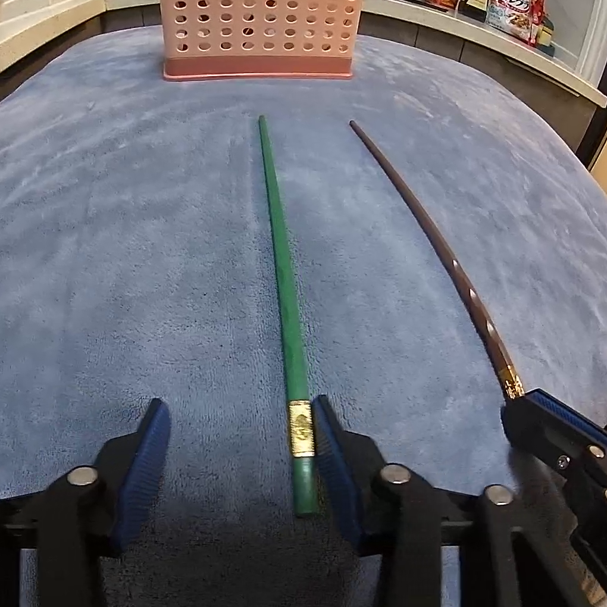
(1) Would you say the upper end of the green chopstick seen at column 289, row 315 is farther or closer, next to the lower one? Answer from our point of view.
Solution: farther
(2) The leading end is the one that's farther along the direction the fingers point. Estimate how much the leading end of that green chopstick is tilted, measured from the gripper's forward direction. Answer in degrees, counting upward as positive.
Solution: 41
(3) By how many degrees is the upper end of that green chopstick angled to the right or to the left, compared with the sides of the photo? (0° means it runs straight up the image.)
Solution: to the left by 7°
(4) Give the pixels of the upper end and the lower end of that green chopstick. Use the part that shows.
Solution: column 260, row 116 and column 307, row 516
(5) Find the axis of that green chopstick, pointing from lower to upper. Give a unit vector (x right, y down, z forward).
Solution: [-0.12, -0.83, 0.55]
